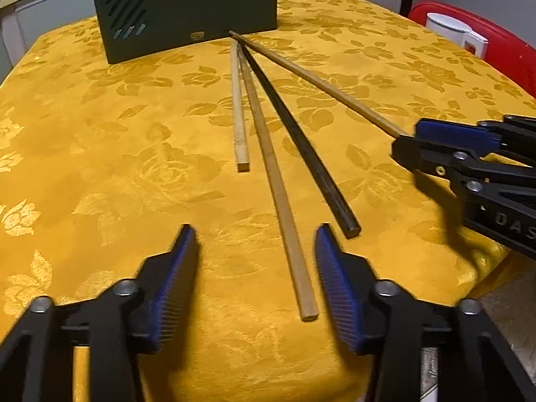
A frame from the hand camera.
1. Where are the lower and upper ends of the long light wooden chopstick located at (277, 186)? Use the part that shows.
(311, 320) and (240, 52)
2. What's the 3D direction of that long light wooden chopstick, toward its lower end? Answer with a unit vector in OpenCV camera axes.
[0.17, 0.75, -0.64]
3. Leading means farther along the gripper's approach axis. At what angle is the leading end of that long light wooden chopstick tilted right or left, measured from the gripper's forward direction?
left by 8 degrees
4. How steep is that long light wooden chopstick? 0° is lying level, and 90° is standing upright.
1 degree
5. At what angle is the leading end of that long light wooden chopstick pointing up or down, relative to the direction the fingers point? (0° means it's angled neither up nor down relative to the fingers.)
up by 26 degrees
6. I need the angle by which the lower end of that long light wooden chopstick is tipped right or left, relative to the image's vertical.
right by 15 degrees
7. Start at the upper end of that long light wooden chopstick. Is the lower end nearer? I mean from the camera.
yep
